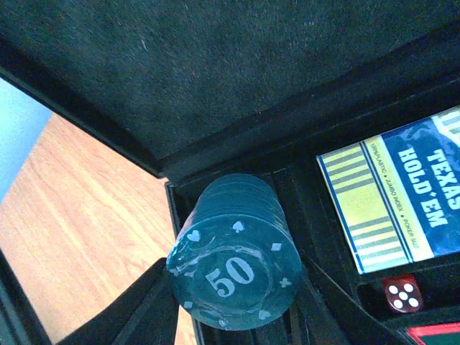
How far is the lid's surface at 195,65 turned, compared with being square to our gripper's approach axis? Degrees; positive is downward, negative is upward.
31
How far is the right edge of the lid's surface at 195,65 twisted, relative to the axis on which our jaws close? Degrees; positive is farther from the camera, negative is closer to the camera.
7
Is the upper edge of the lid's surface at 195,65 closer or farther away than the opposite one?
closer
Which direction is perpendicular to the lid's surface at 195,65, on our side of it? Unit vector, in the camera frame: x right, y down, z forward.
x=0.11, y=0.83, z=-0.54
